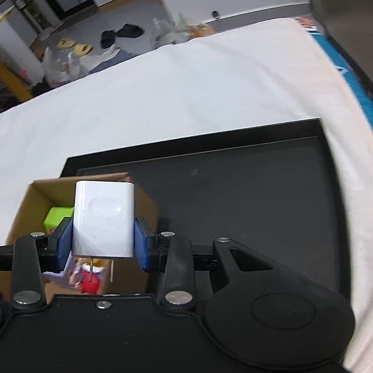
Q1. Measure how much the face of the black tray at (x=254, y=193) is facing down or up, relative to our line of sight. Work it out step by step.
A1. Normal (right, down, forward): [-0.25, -0.48, -0.84]
Result: up by 27 degrees

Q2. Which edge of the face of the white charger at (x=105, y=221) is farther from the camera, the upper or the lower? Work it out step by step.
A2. Normal (right, down, forward): [0.26, -0.33, -0.91]
Result: the upper edge

